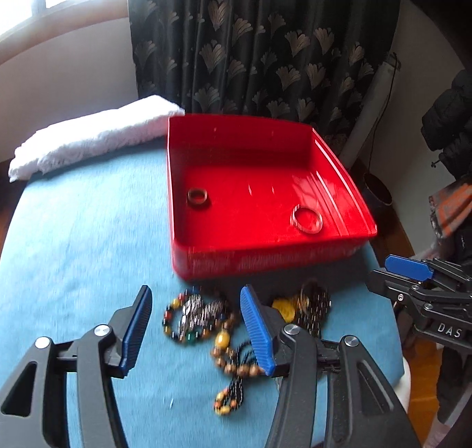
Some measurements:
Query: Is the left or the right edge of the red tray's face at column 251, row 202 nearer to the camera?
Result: the left edge
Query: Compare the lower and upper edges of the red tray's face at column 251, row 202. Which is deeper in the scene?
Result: the upper edge
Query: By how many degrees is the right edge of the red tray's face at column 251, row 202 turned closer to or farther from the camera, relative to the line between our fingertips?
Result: 2° farther from the camera
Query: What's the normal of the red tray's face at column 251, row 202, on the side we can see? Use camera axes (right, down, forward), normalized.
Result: [0.21, -0.56, -0.80]
